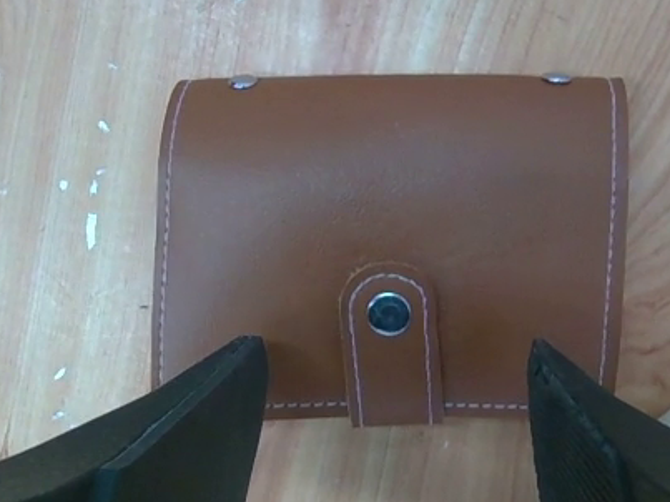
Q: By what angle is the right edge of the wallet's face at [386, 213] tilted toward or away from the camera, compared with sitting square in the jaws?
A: Away from the camera by 2 deg
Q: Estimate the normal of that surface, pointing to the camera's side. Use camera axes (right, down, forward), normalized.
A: (-0.09, 0.03, -1.00)
